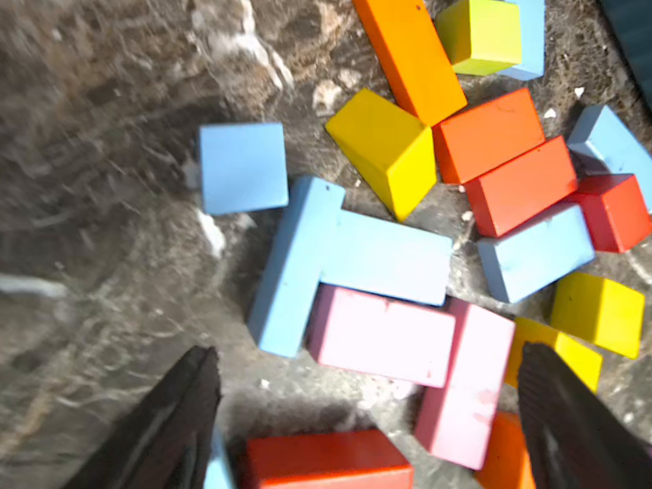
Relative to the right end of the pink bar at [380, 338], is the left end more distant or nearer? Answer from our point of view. nearer
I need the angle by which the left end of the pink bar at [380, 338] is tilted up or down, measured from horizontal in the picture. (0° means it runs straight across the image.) up by 14°
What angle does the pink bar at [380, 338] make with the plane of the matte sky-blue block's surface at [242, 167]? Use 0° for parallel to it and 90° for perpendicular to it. 1°
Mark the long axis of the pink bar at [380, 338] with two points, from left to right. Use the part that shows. [311, 321] and [451, 356]
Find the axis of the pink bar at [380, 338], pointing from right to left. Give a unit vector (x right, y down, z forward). [-0.91, -0.26, -0.33]
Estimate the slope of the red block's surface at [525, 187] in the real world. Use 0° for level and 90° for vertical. 1°
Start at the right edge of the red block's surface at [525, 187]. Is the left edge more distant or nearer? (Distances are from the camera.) nearer
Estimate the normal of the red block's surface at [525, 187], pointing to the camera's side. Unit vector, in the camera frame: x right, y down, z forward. [0.31, 0.12, -0.94]
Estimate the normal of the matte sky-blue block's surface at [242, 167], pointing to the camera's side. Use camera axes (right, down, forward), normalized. [0.29, 0.13, -0.95]
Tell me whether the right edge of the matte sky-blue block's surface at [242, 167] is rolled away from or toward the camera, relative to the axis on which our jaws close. away
